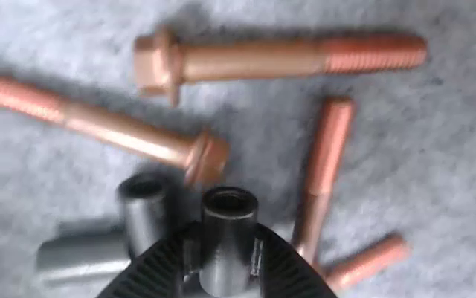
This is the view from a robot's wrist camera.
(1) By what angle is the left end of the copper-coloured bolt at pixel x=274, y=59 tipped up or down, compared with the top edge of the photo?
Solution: 3° down
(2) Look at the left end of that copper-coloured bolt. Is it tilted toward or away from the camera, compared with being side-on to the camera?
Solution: toward the camera
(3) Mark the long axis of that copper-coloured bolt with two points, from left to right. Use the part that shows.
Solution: x=134, y=67 and x=427, y=50
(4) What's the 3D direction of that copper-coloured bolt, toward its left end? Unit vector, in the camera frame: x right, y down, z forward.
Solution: (-0.99, 0.09, -0.09)
